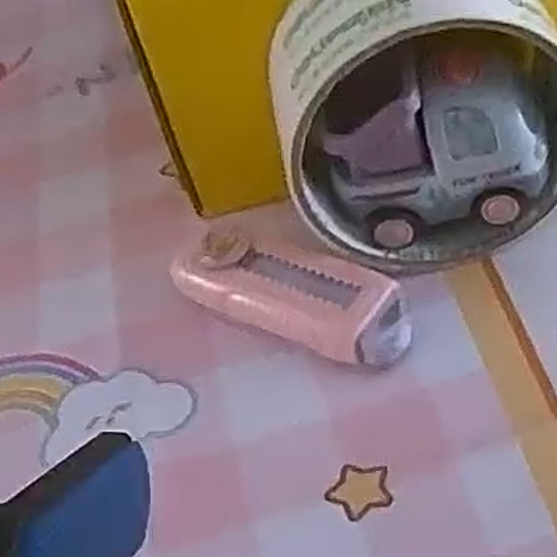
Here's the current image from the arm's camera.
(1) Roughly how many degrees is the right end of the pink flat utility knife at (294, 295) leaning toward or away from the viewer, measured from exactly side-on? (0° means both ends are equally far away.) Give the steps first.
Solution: Ends: right (412, 338); left (176, 250)
Axis, left to right (right, down, forward): (0.81, 0.30, -0.50)
Result: 29° toward the viewer
